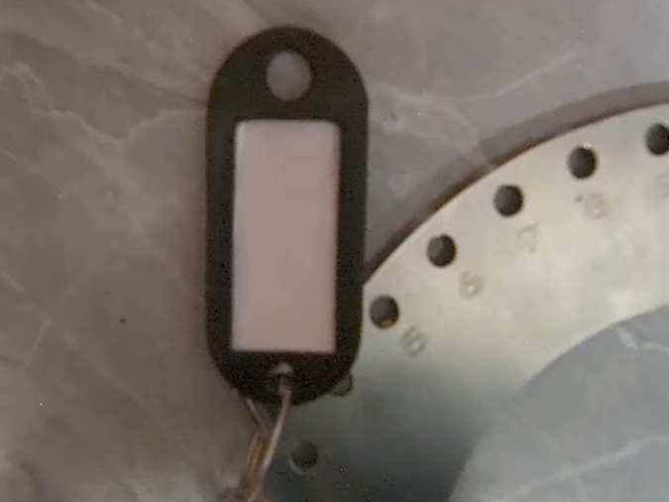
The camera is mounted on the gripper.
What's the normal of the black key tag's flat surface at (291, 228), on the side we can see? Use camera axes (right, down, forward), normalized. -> (0.10, 0.16, -0.98)
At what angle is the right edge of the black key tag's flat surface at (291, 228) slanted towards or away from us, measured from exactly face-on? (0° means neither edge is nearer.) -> 2 degrees away
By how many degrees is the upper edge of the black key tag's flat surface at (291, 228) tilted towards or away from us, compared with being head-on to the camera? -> 7 degrees towards
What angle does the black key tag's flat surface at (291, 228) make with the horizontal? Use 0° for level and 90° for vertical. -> 2 degrees
